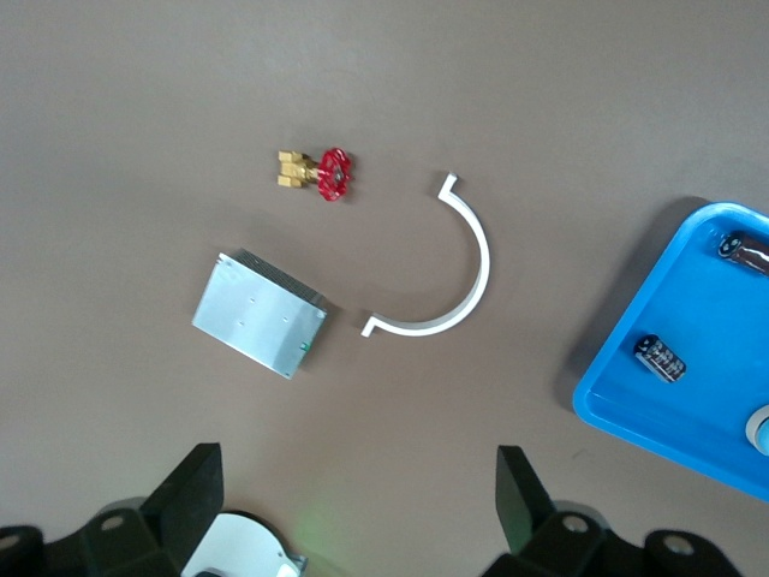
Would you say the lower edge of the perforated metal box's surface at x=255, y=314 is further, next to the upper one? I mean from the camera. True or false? true
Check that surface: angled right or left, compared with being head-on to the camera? left
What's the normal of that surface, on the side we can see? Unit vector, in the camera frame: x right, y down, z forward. [-0.14, 0.30, -0.94]
